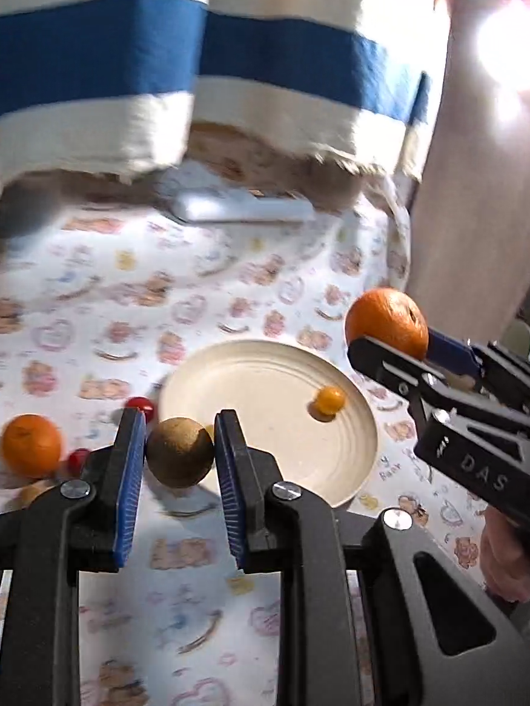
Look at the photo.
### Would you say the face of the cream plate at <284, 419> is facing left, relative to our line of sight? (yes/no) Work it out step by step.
Normal (right, down, forward): [0.24, -0.73, -0.64]
Result: no

